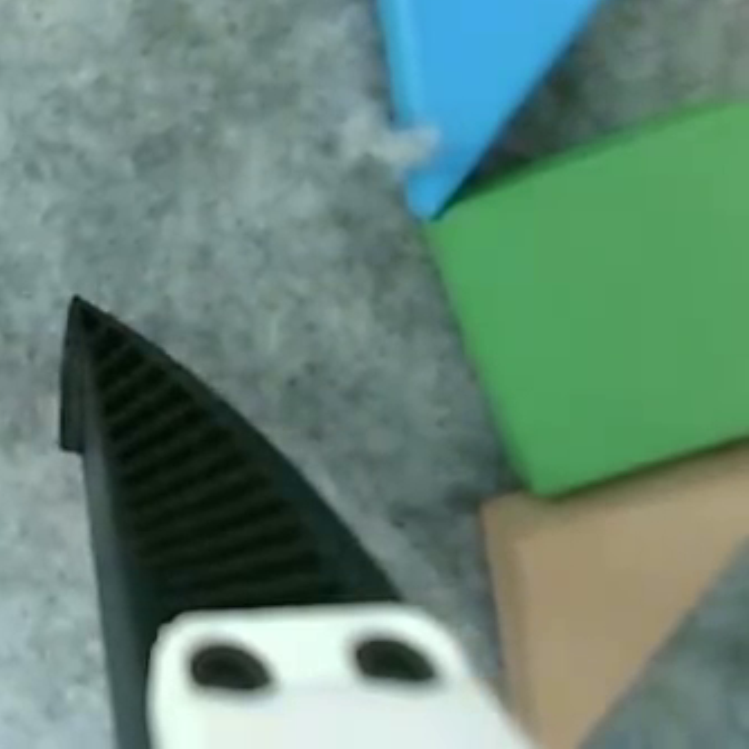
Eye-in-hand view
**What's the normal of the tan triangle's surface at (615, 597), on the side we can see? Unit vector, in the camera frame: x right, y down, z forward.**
[0.19, 0.33, -0.92]

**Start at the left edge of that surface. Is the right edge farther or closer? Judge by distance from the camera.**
farther

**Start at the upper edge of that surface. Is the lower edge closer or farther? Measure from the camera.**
farther

